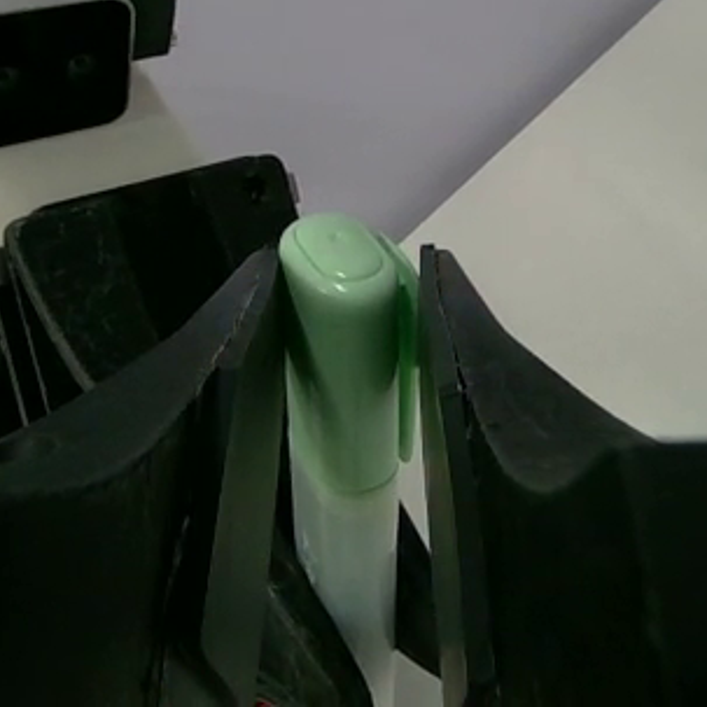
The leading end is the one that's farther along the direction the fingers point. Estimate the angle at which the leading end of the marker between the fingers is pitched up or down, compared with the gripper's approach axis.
70 degrees up
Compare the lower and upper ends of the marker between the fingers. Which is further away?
Lower
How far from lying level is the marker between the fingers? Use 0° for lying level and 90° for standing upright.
49 degrees
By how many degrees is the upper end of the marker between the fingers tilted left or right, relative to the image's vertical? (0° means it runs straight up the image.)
1 degree left
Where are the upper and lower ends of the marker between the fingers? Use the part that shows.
(x=345, y=214) and (x=357, y=705)
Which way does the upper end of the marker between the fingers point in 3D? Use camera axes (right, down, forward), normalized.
(-0.02, -0.74, -0.67)
